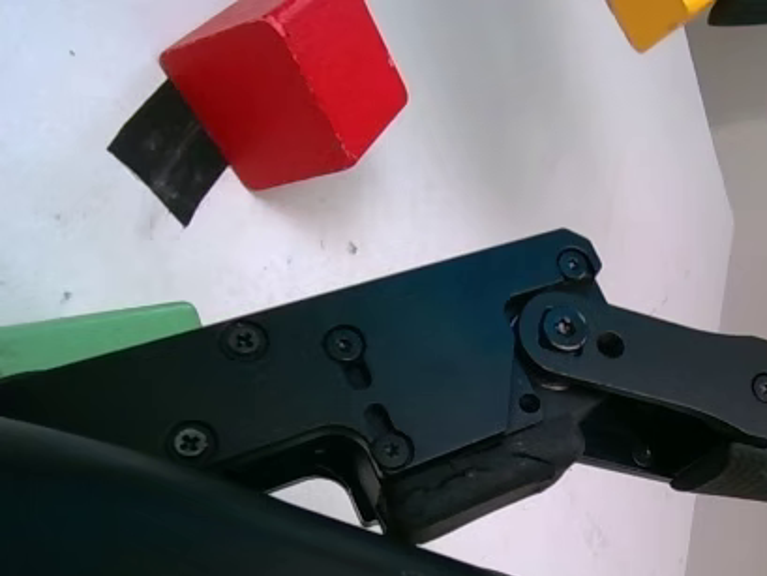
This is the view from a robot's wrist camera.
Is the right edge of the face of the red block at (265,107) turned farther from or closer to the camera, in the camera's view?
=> Closer to the camera
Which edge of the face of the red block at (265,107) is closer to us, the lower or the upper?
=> The upper edge
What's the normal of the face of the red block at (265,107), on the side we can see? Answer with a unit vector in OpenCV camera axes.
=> [-0.40, 0.66, -0.64]
